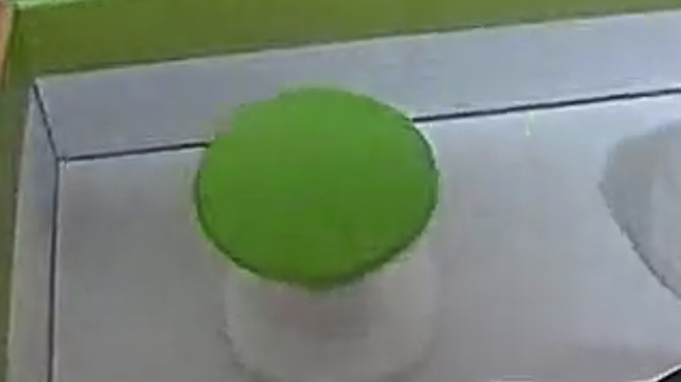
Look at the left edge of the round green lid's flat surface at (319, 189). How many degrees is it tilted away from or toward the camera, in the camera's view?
away by 4°
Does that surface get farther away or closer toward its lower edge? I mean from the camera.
closer
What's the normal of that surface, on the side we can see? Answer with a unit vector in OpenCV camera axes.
[-0.05, -0.60, -0.80]
